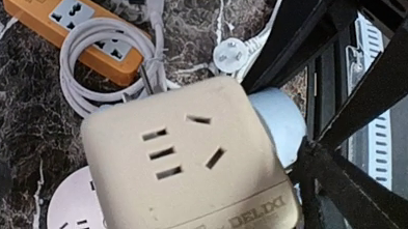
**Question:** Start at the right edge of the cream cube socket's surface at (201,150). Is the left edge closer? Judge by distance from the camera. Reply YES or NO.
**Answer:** YES

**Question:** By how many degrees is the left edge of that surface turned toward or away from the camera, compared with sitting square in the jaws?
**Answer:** 3° toward

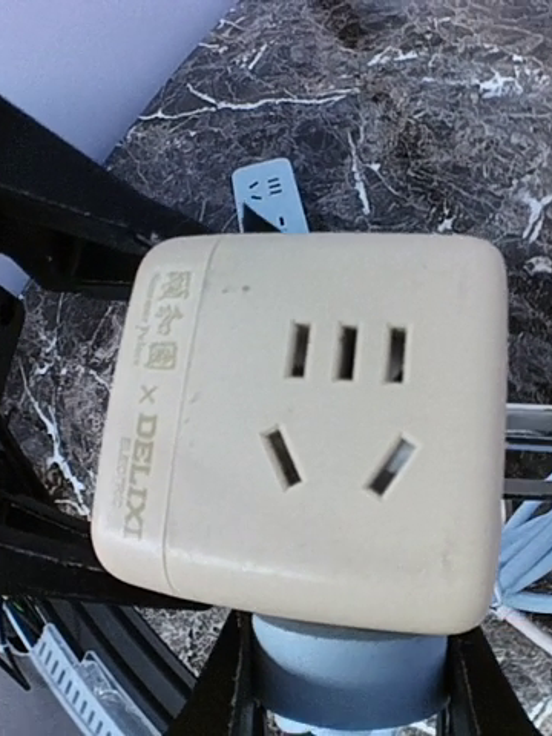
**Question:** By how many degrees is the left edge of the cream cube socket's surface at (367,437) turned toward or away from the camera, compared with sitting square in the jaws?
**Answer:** 7° away

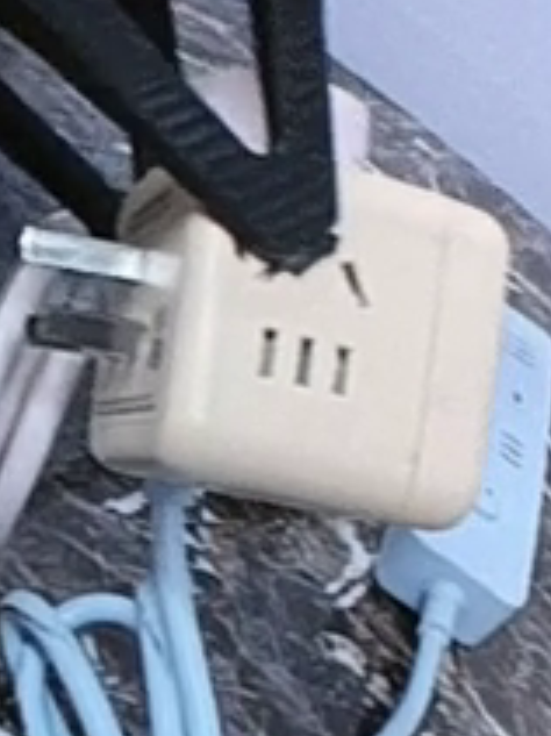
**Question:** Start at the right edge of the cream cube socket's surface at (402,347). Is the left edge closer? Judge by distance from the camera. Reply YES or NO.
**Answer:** YES

